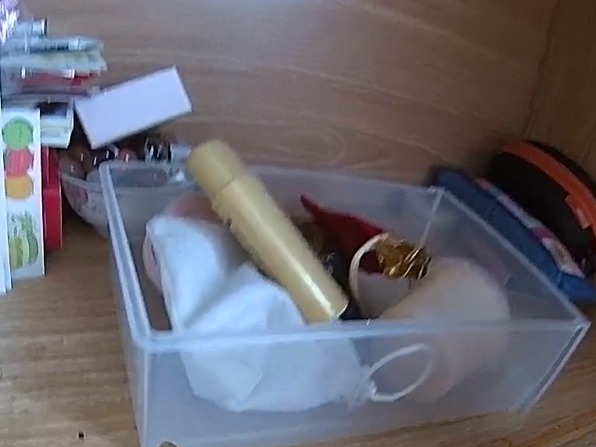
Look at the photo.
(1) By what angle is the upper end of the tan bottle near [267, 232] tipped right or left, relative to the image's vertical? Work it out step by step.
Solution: Ends: upper [196, 147]; lower [332, 321]
Result: left by 38°
